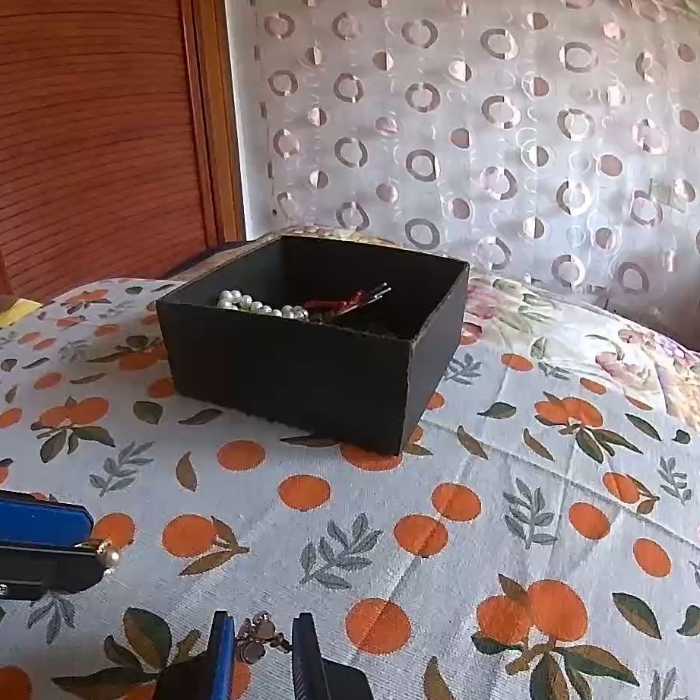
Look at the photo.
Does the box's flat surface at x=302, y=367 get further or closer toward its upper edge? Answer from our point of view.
closer
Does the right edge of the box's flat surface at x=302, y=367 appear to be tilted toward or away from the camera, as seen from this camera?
toward the camera
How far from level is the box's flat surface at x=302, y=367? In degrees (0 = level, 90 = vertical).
89 deg
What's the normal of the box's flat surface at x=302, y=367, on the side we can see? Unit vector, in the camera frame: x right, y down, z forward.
[-0.39, 0.44, -0.81]
